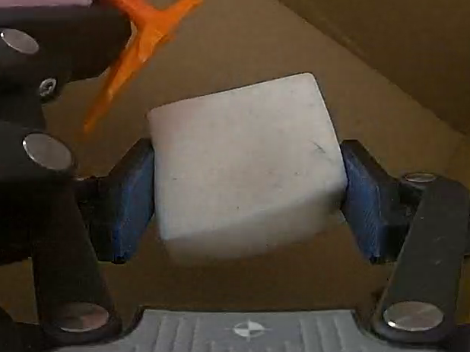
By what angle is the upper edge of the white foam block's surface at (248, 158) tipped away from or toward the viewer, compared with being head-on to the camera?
29 deg away

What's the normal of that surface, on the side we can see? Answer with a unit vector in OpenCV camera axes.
(-0.11, -0.45, -0.88)

